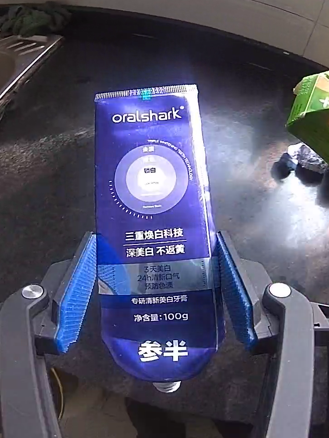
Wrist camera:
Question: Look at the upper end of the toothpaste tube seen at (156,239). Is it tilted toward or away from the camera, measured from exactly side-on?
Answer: away

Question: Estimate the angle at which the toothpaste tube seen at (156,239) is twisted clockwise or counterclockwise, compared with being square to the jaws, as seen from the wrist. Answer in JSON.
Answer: {"direction": "counterclockwise", "degrees": 4}

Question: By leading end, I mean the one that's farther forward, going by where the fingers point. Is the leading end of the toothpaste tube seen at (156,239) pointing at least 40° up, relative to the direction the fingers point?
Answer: yes

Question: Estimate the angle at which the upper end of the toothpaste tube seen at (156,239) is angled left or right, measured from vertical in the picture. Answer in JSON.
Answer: {"direction": "left", "degrees": 4}

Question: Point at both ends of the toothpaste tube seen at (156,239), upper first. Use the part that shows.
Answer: (146,86) and (166,389)

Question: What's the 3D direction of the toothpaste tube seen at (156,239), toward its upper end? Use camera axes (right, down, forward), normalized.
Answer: x=-0.07, y=-0.98, z=0.17

